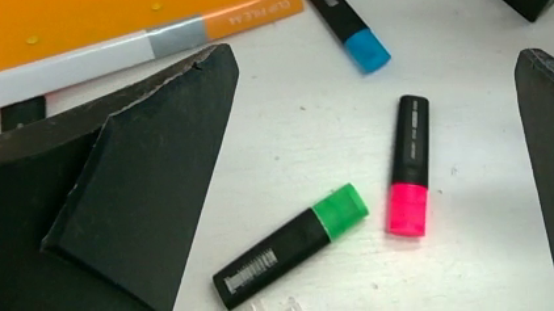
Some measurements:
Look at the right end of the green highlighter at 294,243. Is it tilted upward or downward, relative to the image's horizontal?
up
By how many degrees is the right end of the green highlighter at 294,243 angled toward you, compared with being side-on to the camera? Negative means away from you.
-4
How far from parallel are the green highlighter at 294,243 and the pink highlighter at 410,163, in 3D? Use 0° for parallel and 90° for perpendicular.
50 degrees
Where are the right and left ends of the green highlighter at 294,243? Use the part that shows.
362,198 and 218,293
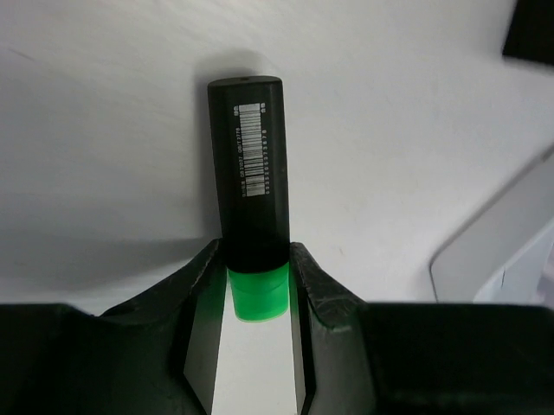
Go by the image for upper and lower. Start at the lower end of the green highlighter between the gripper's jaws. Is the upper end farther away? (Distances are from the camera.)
no
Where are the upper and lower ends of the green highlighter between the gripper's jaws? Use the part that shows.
244,76 and 262,321
